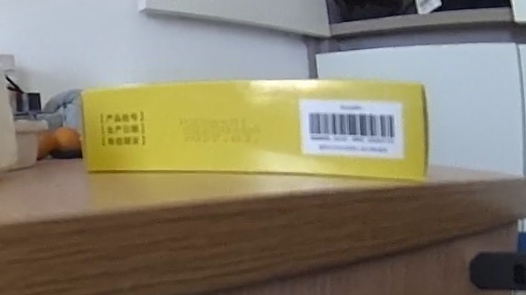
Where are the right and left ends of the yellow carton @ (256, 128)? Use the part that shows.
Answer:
(427, 137) and (81, 130)
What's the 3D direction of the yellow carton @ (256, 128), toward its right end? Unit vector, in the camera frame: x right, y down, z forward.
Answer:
x=0.98, y=0.01, z=-0.18
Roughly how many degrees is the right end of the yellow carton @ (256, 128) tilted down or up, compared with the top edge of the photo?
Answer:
1° down
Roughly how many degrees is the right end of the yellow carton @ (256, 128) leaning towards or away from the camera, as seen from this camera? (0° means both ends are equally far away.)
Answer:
12° towards the camera
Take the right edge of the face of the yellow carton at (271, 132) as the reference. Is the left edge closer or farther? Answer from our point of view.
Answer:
Farther
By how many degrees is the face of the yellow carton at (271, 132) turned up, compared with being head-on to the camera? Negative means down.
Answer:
-1
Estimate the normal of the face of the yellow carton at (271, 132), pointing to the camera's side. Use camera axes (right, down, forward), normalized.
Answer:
x=-0.18, y=0.04, z=-0.98
